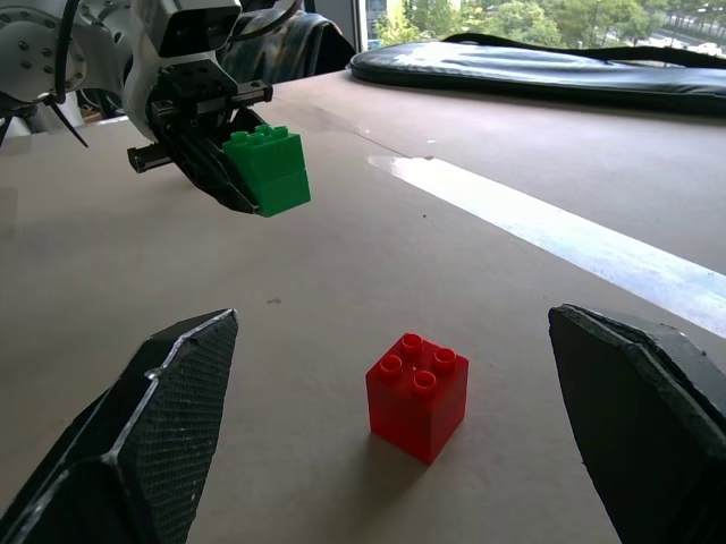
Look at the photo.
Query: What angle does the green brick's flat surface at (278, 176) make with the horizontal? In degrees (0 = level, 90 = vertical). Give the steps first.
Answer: Normal (right, down, forward): x=0.54, y=0.38, z=-0.75
Up: x=-0.09, y=-0.82, z=-0.57
Result: 86°.
